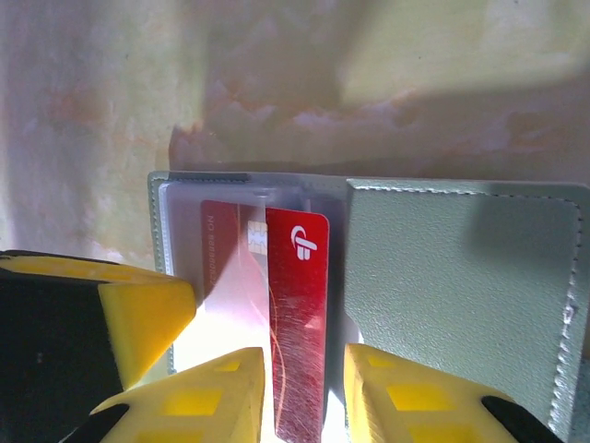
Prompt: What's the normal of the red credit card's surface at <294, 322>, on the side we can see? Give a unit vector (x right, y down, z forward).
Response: (-0.55, 0.18, -0.82)

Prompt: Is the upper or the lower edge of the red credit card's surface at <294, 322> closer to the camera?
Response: the upper edge

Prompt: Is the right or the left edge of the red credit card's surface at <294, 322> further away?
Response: the left edge

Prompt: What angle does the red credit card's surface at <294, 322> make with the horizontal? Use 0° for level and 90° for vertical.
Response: 2°

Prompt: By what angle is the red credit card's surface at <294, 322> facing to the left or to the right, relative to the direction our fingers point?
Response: to the left by 33°

